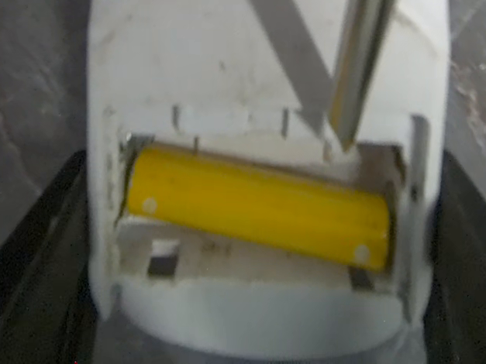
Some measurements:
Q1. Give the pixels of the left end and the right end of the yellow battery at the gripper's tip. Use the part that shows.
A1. (130, 171) and (390, 240)

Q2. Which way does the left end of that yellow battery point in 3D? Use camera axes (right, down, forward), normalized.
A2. [-0.98, -0.22, -0.04]

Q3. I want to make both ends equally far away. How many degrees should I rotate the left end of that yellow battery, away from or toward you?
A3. turn it 4° away from me

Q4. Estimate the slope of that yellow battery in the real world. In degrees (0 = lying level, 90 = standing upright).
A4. 4°

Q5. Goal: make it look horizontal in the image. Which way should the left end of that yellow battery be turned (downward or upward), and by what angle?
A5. turn it 15° down

